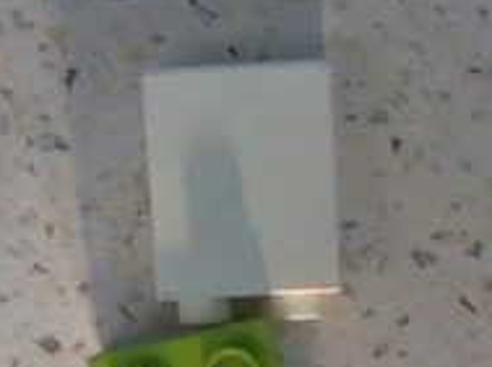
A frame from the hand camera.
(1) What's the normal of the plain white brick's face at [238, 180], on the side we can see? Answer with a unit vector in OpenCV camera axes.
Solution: (-0.01, -0.08, -1.00)
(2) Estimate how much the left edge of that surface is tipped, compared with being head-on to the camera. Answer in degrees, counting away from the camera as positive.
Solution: 1
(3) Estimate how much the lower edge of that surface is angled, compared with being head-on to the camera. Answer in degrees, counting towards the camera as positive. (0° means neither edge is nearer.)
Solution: 4
